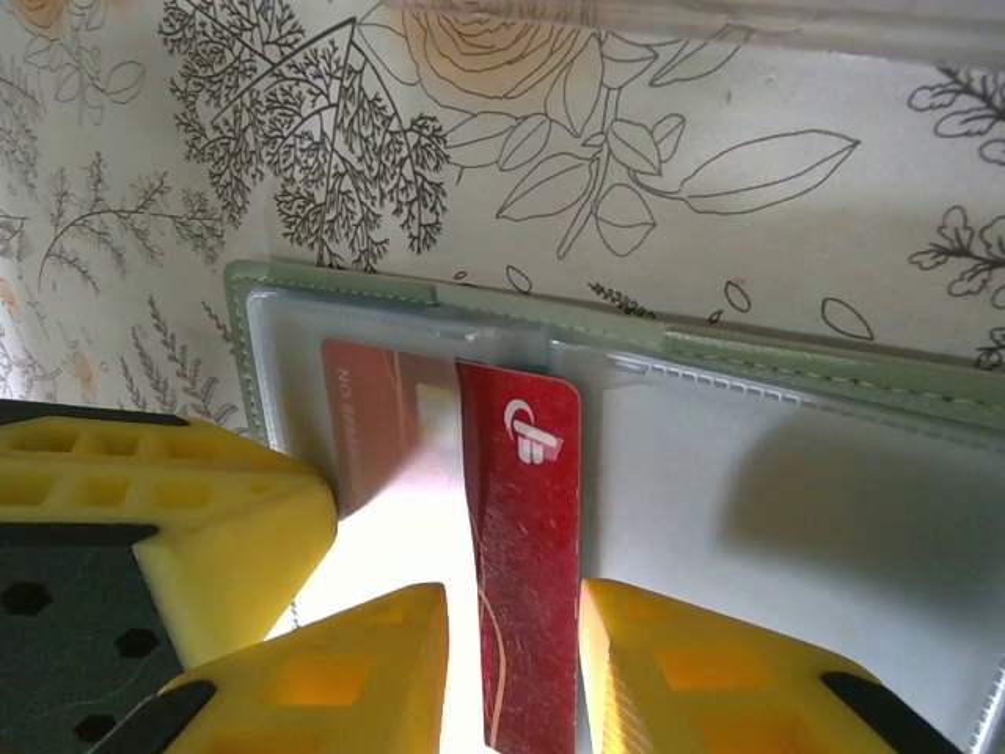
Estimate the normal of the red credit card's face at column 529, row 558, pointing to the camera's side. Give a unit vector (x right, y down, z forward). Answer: (-0.56, 0.29, -0.78)
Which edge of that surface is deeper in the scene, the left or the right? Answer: Left
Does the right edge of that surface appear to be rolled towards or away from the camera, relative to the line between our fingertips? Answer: Towards
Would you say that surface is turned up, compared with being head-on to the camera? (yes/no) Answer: No
